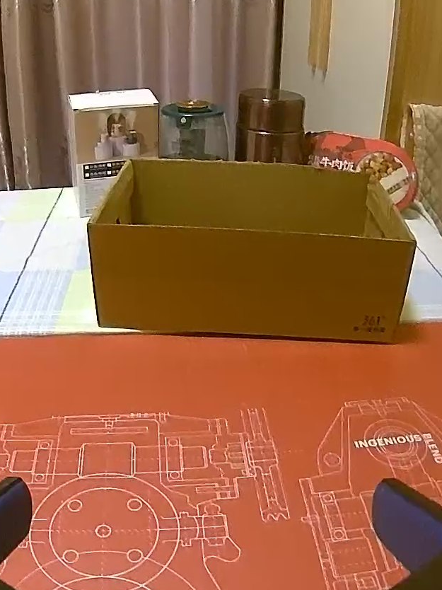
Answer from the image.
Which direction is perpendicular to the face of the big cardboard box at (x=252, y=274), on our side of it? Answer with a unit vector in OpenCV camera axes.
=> x=-0.04, y=0.55, z=-0.83
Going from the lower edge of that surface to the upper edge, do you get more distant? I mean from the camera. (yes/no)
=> no
